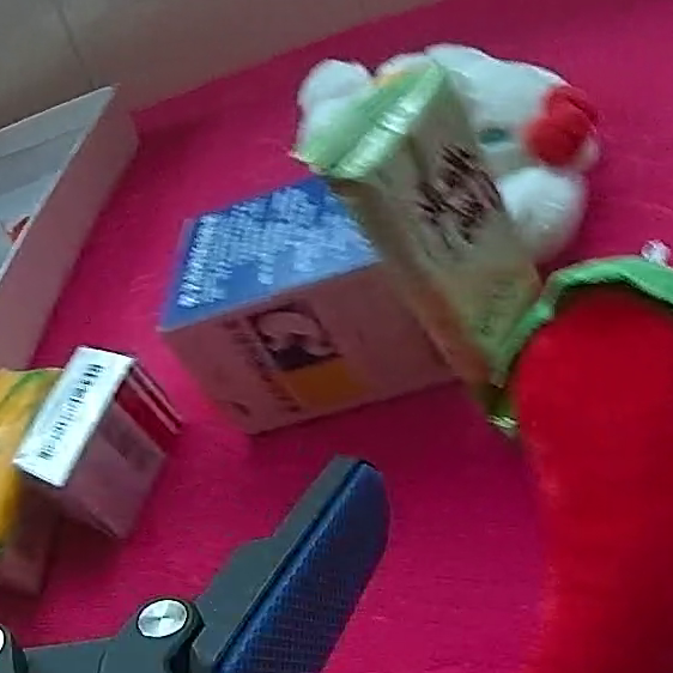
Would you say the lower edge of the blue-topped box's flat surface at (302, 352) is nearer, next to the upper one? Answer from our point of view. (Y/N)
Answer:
N
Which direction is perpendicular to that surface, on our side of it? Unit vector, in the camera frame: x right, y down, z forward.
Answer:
(-0.04, 0.69, -0.72)
